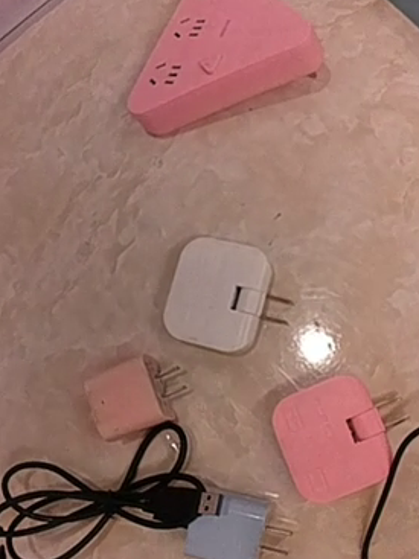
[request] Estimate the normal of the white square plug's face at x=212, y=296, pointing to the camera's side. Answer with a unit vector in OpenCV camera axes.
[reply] [-0.26, -0.22, -0.94]
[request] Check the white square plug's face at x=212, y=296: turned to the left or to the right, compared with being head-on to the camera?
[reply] Left.
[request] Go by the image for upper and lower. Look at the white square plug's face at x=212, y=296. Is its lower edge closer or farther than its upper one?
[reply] Closer.
